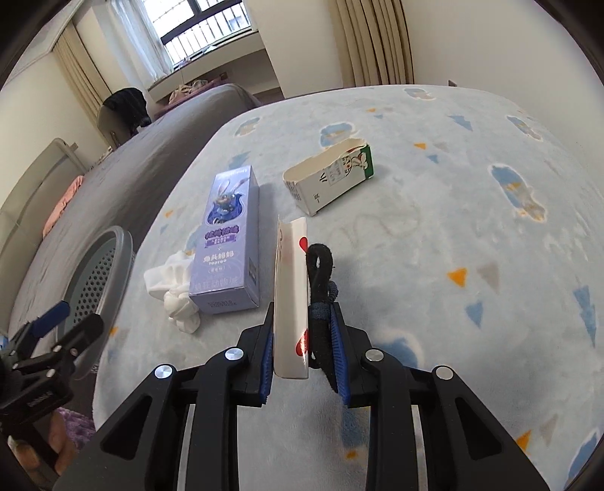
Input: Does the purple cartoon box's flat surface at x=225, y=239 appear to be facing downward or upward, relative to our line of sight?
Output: Upward
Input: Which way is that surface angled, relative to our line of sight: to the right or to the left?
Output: To the left
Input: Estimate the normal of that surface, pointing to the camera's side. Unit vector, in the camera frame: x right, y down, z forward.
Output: (-0.15, -0.62, -0.77)
